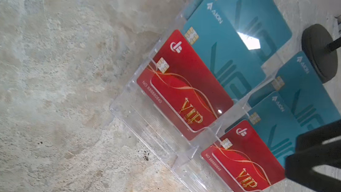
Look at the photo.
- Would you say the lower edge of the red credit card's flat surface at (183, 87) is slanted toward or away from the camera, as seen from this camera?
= away from the camera
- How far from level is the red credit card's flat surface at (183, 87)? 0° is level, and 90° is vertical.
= 62°
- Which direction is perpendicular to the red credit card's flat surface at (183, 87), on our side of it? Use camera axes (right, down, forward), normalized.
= x=-0.10, y=0.27, z=-0.96
